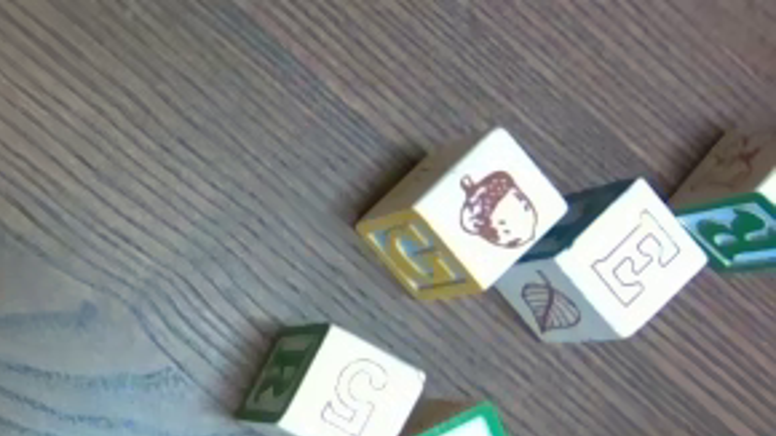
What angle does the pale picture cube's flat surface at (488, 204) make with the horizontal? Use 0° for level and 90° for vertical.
1°
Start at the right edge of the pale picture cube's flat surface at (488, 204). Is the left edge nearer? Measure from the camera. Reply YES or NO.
YES
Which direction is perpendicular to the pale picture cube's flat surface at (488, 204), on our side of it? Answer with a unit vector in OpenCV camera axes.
x=0.50, y=-0.16, z=-0.85
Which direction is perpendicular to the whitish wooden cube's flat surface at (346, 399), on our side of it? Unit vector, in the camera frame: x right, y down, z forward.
x=0.49, y=-0.12, z=-0.86
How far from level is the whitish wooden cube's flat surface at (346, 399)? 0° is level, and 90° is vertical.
3°
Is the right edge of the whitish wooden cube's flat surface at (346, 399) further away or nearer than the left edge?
further away
